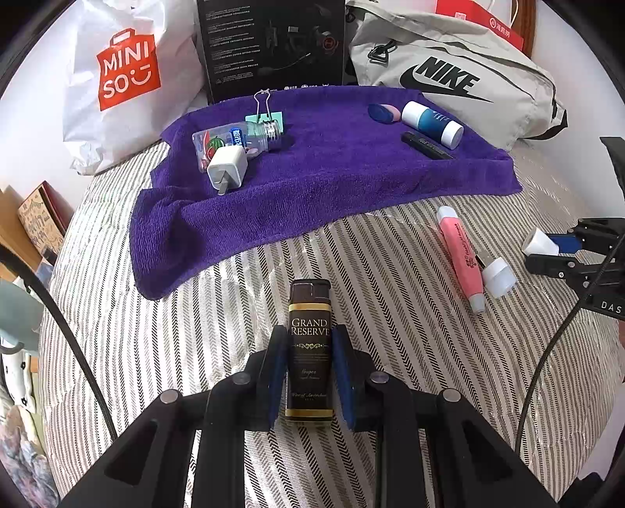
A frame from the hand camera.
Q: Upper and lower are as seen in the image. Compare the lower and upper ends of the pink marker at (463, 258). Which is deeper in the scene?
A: The upper end.
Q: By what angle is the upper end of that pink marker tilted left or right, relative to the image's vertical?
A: Left by 20°.
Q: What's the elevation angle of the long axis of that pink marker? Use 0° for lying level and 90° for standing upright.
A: 1°.
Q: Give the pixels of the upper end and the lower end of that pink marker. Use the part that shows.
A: (442, 206) and (480, 313)
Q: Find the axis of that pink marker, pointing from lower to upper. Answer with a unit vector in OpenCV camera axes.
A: x=-0.01, y=-0.83, z=0.56
